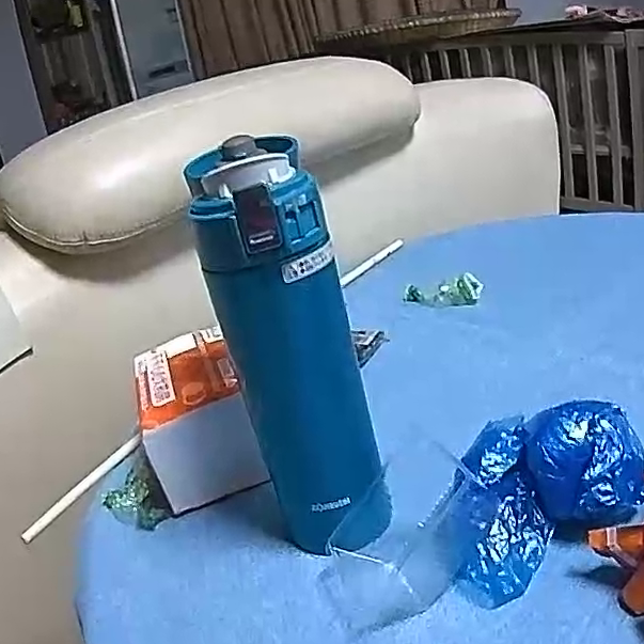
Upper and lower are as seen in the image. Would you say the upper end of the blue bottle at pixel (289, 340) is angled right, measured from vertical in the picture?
Nope.

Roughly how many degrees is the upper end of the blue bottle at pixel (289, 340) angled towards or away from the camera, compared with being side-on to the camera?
24 degrees towards the camera.

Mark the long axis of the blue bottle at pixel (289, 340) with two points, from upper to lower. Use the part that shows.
(234, 137) and (351, 544)

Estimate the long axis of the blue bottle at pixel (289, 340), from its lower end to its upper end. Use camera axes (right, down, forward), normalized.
(-0.24, -0.90, -0.36)

